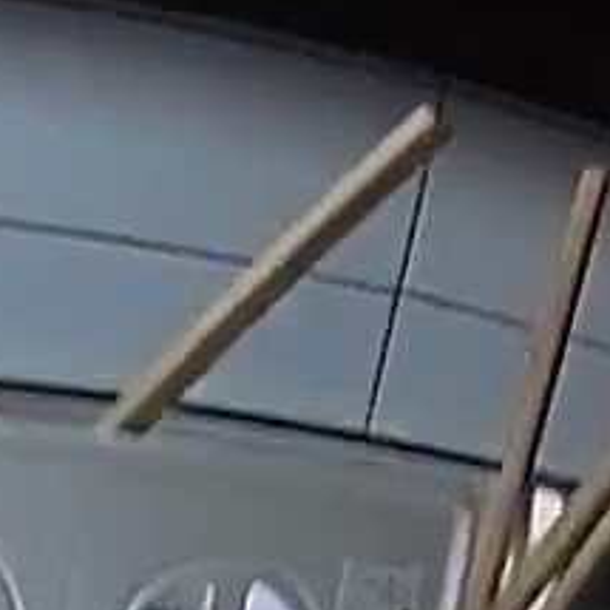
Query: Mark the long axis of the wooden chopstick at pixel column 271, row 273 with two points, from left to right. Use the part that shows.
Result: column 107, row 438 and column 441, row 117
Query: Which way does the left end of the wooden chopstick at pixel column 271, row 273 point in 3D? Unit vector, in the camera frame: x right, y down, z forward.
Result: x=-0.68, y=0.72, z=0.13
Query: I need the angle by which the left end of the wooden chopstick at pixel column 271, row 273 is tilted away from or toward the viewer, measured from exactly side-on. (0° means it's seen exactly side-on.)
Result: away from the viewer by 7°
